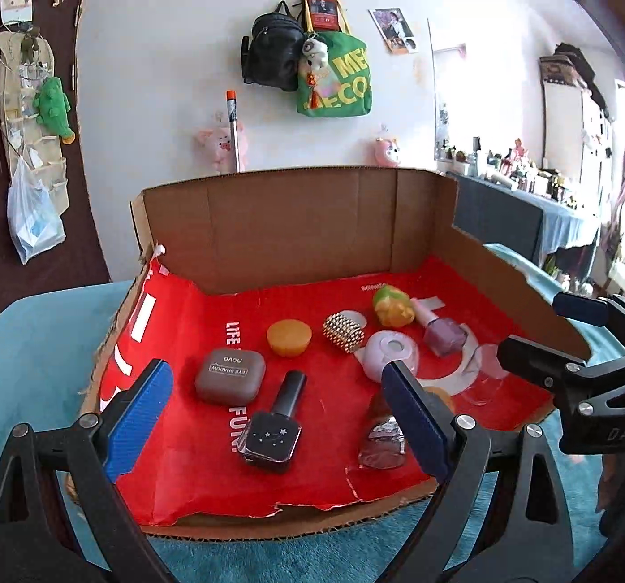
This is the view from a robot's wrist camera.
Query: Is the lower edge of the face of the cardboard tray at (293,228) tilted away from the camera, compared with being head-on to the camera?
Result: Yes.
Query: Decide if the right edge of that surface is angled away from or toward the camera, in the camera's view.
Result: Away.
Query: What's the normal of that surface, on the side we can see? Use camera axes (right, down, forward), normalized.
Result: (0.24, 0.52, -0.82)
